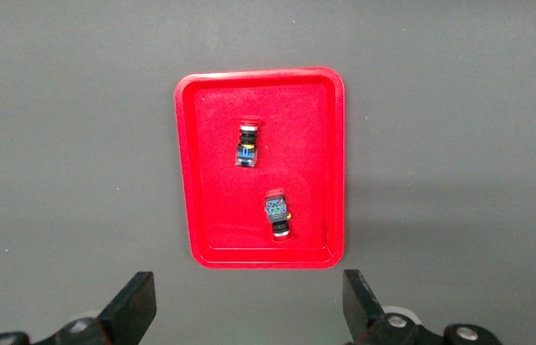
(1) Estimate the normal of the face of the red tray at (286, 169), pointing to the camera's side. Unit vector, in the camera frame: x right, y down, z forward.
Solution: x=-0.09, y=0.23, z=-0.97
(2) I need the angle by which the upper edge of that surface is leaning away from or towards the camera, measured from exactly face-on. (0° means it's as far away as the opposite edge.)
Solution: 13 deg towards
